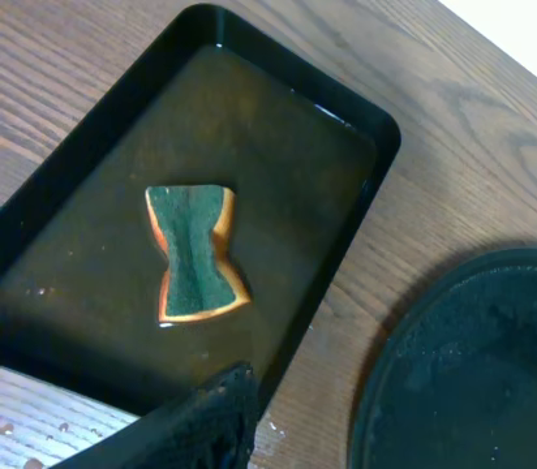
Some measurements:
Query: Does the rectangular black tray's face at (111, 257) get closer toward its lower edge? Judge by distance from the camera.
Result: Yes
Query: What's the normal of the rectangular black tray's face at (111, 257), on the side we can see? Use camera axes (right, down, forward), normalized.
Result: [0.08, -0.22, -0.97]
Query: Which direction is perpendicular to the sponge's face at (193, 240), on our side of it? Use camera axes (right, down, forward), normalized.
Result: [0.11, -0.24, -0.97]
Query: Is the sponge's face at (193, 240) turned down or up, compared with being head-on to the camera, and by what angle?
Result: Up by 13°
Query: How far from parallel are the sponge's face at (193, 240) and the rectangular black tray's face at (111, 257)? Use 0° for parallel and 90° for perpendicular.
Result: 2°
